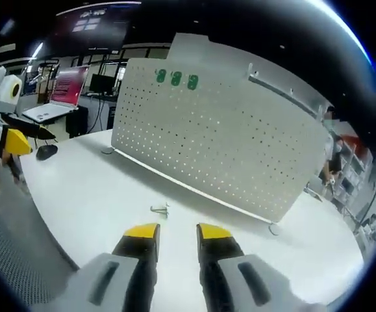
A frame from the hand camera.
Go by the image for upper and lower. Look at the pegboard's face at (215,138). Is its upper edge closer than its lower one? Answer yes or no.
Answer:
Yes
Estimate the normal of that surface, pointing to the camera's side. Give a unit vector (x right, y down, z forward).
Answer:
x=-0.31, y=0.28, z=-0.91
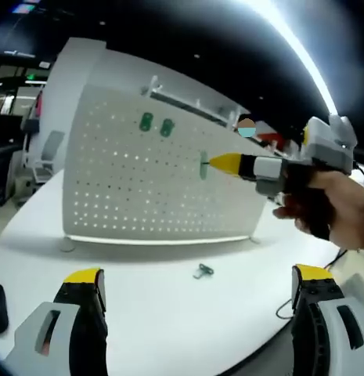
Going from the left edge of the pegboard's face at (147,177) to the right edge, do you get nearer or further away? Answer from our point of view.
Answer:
Further away
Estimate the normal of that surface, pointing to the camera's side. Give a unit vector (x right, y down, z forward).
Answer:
x=0.43, y=0.29, z=-0.86
